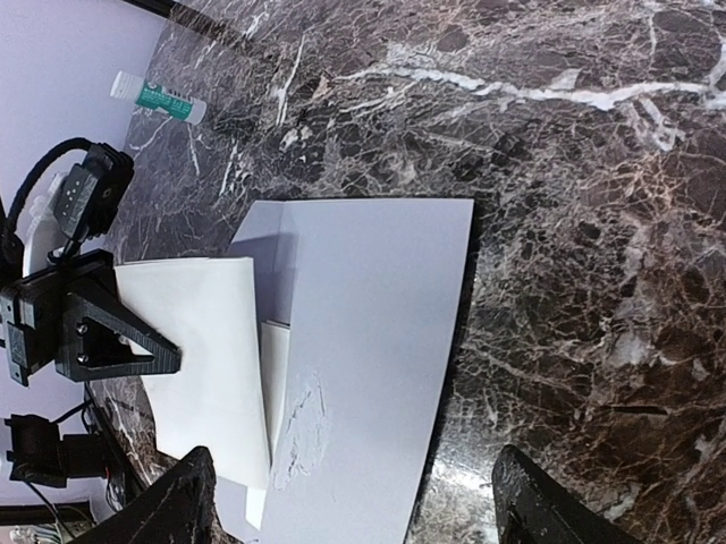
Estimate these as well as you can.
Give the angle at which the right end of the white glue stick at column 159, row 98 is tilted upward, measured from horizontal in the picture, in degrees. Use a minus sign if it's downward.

-18

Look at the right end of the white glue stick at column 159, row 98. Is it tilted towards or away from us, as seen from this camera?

away

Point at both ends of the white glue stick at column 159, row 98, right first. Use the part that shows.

column 204, row 114 and column 113, row 84

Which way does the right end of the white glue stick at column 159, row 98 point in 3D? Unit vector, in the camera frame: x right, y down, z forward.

x=0.65, y=0.11, z=0.75

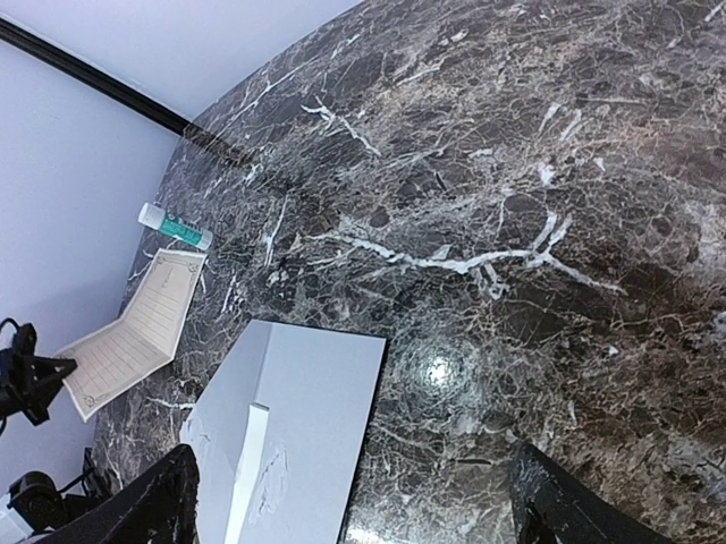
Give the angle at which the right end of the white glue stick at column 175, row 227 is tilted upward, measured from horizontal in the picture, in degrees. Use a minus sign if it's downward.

-25

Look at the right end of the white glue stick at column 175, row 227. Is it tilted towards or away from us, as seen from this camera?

away

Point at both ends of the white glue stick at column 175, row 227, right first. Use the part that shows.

column 210, row 243 and column 141, row 210

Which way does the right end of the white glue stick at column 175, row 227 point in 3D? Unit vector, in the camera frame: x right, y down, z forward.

x=0.62, y=0.35, z=0.70

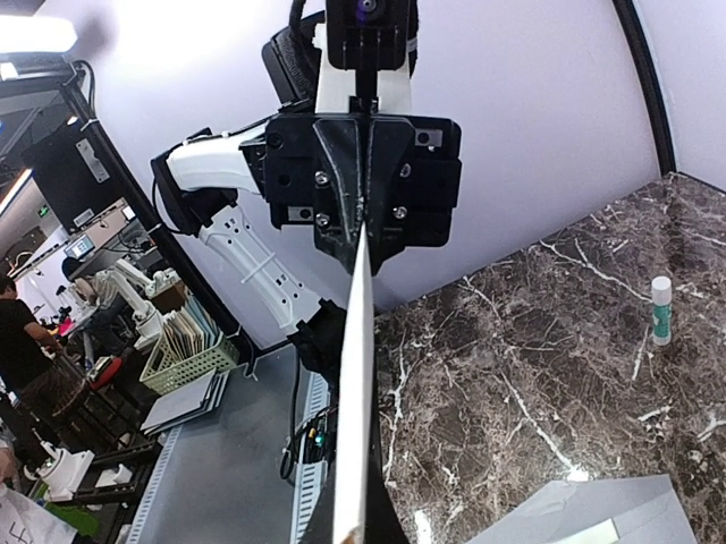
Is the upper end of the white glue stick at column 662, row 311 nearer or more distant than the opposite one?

nearer

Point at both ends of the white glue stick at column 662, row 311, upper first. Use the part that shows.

column 660, row 276 and column 662, row 345

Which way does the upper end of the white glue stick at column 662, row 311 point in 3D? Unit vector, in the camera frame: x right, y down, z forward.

x=-0.45, y=-0.81, z=-0.38

